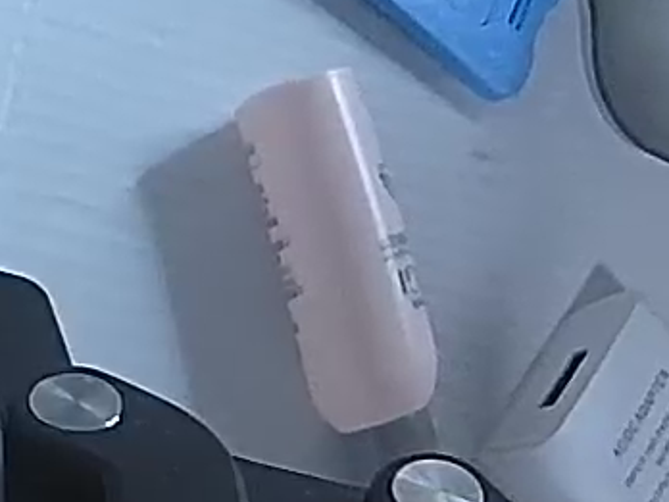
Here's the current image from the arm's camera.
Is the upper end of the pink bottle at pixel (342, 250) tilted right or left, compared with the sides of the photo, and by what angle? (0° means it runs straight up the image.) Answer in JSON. {"direction": "left", "degrees": 17}
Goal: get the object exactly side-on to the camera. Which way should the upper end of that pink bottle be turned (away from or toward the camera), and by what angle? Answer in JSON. {"turn": "toward", "degrees": 6}
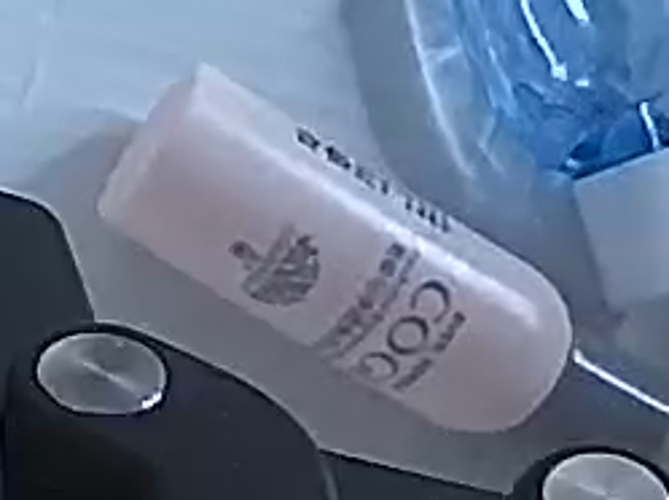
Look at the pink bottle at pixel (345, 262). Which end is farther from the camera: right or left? The right end
